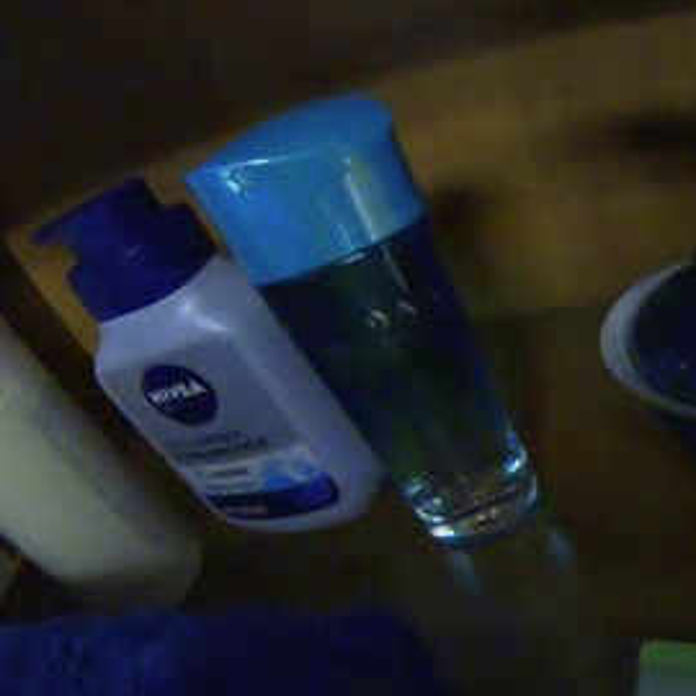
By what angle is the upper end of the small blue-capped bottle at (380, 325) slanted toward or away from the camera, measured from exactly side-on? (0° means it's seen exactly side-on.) 34° toward
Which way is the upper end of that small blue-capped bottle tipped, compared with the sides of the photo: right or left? left
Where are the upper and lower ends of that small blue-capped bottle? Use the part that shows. (269, 121) and (506, 532)
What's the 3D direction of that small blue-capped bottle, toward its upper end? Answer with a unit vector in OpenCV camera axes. (-0.44, -0.74, -0.51)
